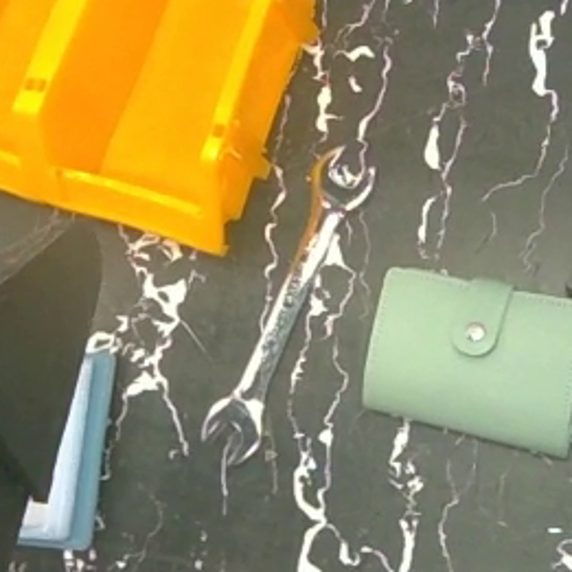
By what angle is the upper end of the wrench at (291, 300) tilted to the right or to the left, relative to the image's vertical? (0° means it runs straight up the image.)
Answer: To the right by 24°
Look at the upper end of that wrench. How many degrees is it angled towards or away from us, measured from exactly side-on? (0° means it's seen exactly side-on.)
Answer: Away from us by 2°
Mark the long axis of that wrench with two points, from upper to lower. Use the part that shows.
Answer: (358, 145) and (218, 465)
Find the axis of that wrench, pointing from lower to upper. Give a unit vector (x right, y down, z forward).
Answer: (0.40, -0.91, 0.05)
